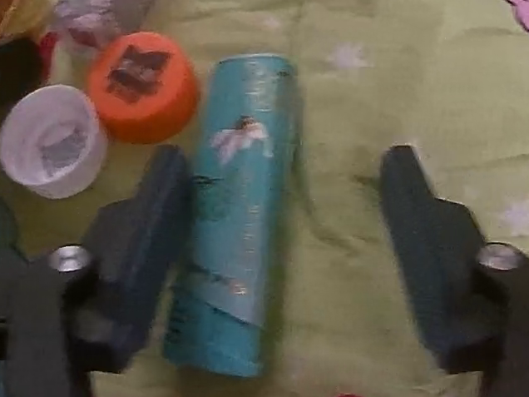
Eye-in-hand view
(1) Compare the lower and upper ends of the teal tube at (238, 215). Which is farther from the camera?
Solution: upper
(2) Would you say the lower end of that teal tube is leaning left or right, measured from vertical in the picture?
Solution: left
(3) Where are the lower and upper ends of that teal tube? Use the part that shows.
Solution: (213, 375) and (265, 53)
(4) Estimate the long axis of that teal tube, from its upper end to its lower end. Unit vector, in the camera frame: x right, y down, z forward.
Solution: [-0.14, 0.94, -0.30]
